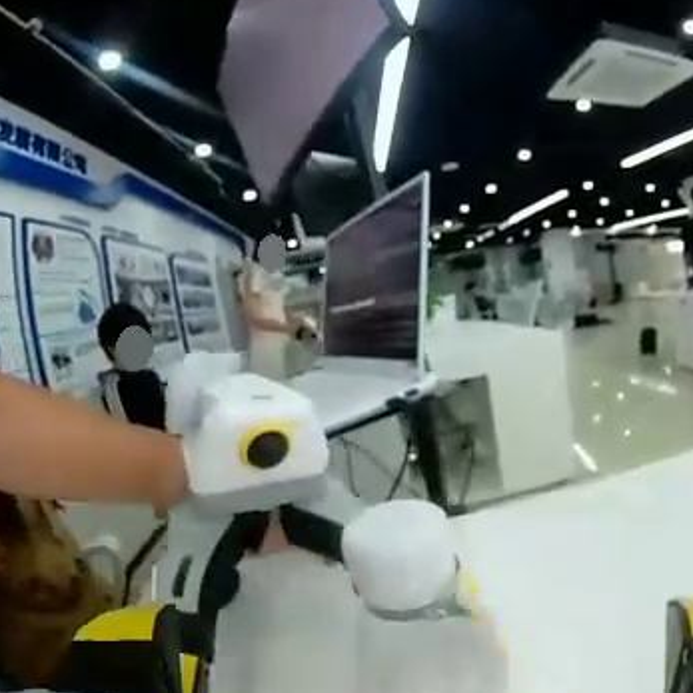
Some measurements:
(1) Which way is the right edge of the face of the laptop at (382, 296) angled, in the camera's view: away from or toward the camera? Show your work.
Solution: Normal (right, down, forward): [-0.93, -0.02, -0.36]
Result: Toward
